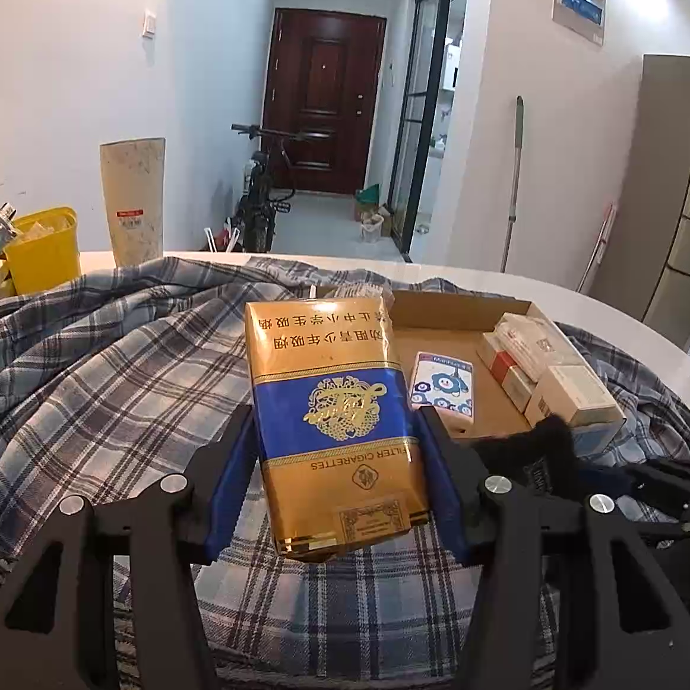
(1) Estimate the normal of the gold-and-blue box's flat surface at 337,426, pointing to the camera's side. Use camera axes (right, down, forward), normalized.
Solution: [0.12, -0.47, -0.88]
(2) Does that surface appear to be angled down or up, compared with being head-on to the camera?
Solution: Up
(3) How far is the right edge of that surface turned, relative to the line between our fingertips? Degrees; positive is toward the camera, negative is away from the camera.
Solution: -5
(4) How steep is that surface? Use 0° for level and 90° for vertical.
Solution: 27°
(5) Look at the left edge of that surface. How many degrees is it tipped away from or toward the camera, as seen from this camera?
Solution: Toward by 6°
